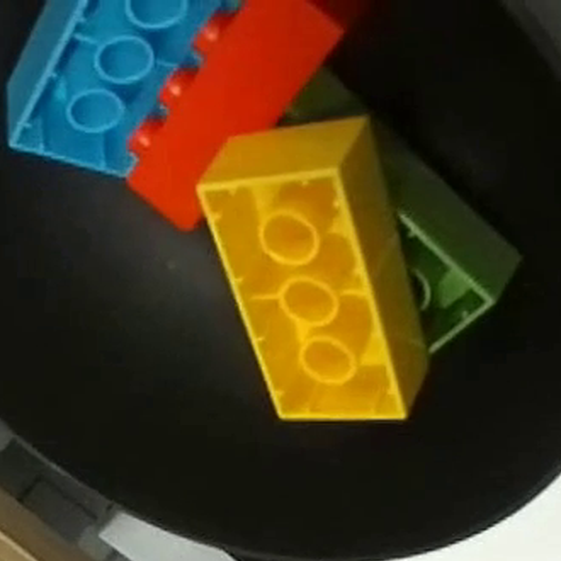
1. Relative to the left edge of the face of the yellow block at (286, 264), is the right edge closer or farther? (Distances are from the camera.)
closer
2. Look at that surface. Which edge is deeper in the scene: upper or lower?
lower
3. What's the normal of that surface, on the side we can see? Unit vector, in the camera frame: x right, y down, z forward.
[-0.36, 0.54, -0.76]
